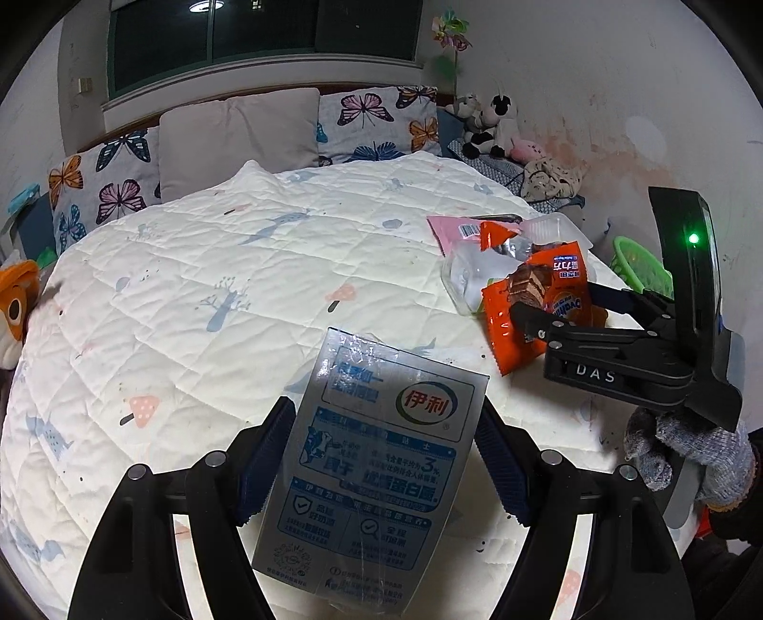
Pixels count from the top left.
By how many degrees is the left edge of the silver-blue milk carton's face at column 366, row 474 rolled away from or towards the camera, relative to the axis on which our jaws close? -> 2° away from the camera.
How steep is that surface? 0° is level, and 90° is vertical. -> 17°.
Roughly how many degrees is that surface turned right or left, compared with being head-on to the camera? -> 4° left.
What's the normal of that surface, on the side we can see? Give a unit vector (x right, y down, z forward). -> x=-0.02, y=-0.46, z=-0.89
